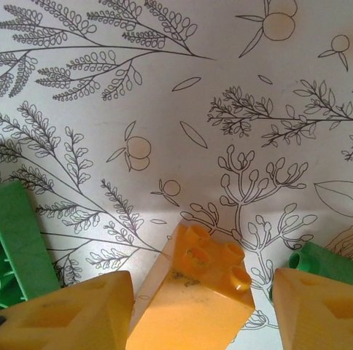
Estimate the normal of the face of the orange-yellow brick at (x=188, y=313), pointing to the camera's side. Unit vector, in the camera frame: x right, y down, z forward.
[-0.09, 0.37, -0.93]
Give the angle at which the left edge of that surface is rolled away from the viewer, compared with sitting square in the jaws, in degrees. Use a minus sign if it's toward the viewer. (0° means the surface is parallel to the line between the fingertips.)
1
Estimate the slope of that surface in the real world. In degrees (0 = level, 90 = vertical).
5 degrees
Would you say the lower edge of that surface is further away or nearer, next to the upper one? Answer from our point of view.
further away
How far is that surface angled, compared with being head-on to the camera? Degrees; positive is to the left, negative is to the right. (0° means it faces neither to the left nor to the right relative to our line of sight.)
3
